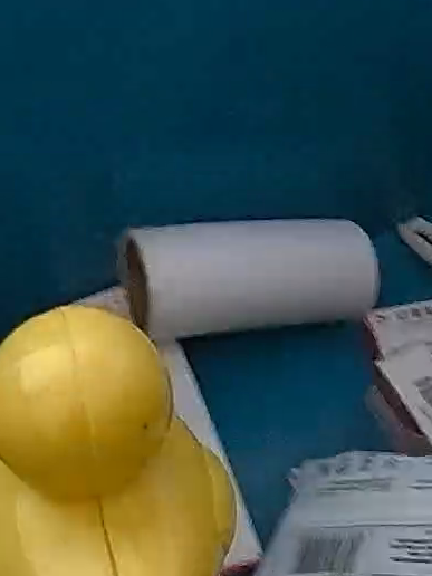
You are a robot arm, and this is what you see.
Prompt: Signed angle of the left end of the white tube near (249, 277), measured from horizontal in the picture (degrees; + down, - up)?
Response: 3

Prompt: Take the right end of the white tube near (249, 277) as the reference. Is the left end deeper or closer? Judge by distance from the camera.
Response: closer

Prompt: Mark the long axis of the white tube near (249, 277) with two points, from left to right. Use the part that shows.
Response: (120, 287) and (378, 273)

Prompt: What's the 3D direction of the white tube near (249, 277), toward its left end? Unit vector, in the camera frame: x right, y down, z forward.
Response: x=-0.97, y=0.08, z=-0.25

